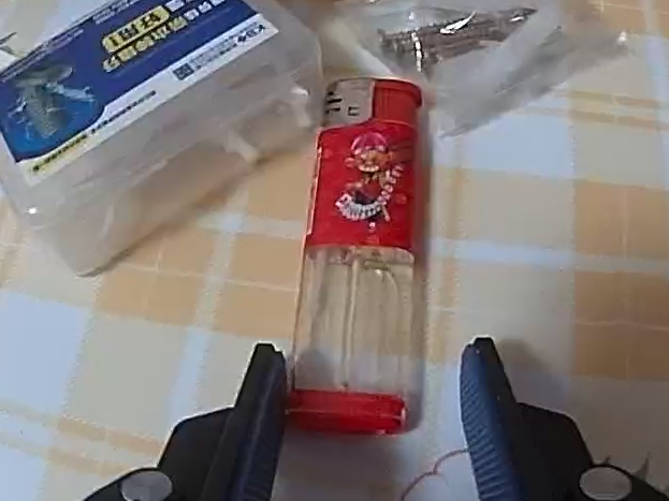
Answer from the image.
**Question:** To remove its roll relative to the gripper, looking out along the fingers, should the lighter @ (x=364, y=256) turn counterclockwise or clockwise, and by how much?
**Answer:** turn it 4° CCW

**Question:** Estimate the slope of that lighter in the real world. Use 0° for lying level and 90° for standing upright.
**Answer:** 8°

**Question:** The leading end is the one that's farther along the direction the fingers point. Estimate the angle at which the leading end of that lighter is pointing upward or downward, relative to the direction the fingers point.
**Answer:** 51° up

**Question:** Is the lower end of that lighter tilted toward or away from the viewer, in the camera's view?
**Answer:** toward

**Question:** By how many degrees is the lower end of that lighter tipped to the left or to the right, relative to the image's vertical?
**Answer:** 4° left

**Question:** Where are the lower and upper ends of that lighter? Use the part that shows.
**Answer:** (x=351, y=434) and (x=377, y=79)

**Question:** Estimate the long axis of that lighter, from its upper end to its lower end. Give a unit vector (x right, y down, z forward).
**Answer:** x=-0.09, y=0.94, z=-0.34

